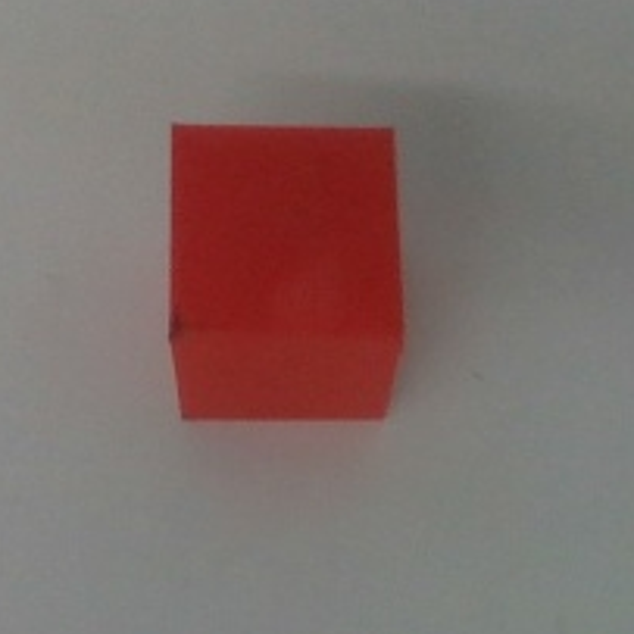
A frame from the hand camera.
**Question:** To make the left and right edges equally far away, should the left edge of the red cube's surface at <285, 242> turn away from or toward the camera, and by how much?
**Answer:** turn it away from the camera by 2 degrees

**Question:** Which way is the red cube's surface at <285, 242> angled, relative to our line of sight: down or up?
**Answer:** up

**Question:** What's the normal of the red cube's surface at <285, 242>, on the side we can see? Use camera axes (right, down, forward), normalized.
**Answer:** (0.05, -0.43, -0.90)

